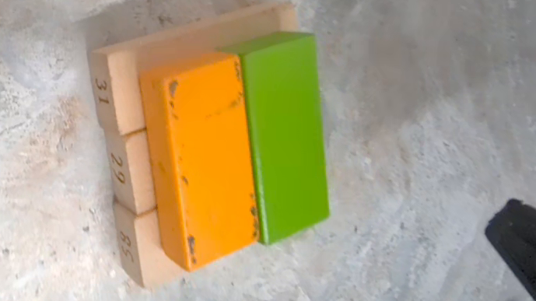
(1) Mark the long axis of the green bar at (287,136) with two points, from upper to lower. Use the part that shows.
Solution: (279,32) and (295,244)
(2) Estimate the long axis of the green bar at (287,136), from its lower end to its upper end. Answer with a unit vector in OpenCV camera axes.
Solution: [-0.05, -0.94, -0.33]
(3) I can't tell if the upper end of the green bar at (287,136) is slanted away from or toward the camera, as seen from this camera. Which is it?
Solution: toward
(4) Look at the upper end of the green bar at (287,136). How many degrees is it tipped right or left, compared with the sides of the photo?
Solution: left by 4°
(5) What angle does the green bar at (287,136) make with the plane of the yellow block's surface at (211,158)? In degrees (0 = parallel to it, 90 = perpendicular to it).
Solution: 0°
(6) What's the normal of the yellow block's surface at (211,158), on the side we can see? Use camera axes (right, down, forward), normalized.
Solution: [0.69, 0.20, -0.69]
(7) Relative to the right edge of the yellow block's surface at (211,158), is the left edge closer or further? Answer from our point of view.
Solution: closer
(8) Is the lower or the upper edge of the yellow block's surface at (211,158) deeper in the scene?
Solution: lower
